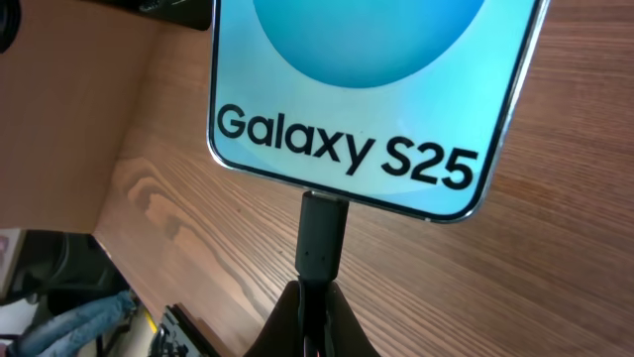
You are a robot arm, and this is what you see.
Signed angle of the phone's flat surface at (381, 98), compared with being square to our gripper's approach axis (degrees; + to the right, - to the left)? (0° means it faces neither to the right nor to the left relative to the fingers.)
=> -20
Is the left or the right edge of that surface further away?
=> Left.
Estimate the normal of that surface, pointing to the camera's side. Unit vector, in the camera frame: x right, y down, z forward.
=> x=-0.34, y=0.15, z=-0.93
